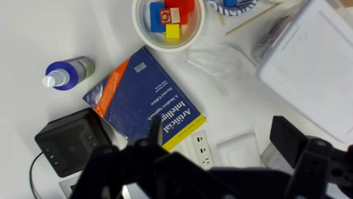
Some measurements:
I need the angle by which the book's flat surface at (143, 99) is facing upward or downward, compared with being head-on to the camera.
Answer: downward by 15 degrees
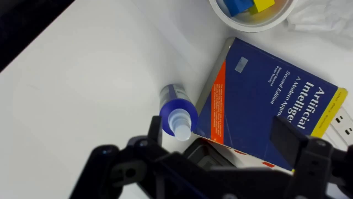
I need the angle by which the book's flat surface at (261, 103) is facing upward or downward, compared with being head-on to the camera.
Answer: downward by 15 degrees
